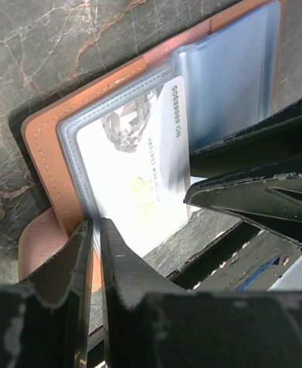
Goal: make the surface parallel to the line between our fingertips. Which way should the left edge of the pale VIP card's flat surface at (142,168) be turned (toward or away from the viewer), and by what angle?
turn it 34 degrees away from the viewer
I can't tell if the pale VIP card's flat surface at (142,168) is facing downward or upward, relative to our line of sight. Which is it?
downward
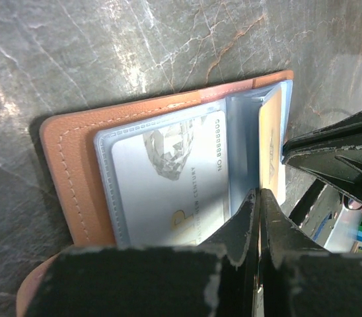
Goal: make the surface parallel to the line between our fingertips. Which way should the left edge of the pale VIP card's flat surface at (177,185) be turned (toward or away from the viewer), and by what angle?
turn it 60 degrees away from the viewer
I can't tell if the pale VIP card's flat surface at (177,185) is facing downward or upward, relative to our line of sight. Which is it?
downward
